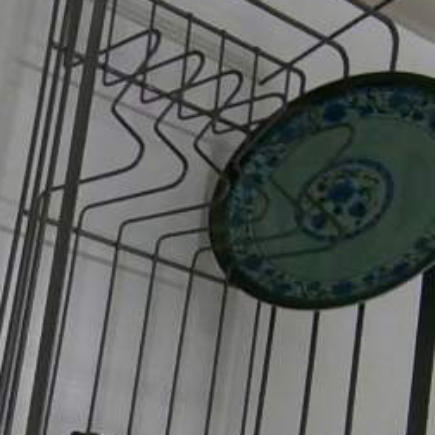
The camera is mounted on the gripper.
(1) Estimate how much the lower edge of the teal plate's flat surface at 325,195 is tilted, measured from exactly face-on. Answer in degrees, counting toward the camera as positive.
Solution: 12
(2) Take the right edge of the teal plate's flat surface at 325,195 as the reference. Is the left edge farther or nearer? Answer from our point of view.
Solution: Farther
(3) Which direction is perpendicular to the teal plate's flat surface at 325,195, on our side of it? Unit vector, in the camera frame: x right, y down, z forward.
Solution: x=-0.34, y=-0.19, z=-0.92
